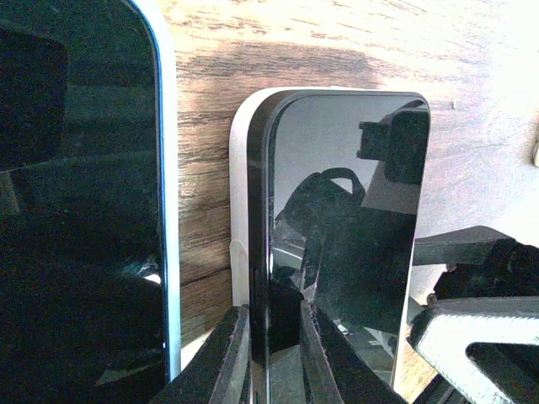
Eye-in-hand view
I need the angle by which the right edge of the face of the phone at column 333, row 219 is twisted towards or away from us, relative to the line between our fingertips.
away by 34°

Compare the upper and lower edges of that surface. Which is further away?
lower

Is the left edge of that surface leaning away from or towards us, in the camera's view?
towards

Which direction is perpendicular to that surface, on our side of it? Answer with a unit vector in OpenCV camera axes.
(0.54, 0.21, -0.81)

